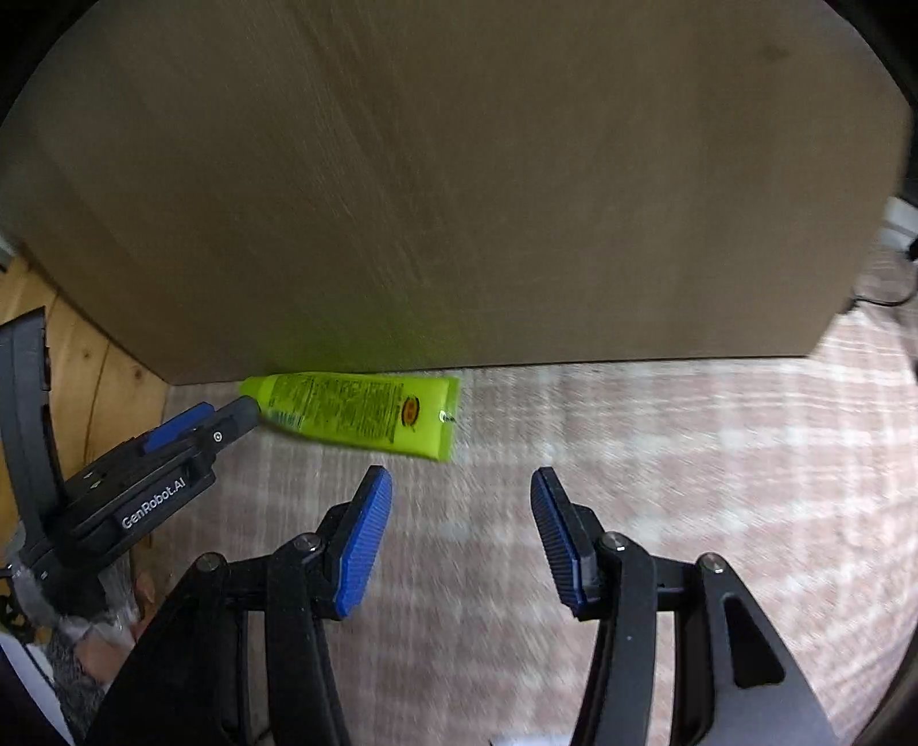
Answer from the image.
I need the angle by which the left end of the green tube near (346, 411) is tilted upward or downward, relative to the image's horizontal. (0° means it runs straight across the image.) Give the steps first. Ends: left (239, 393); right (456, 425)
Result: 8 degrees upward.
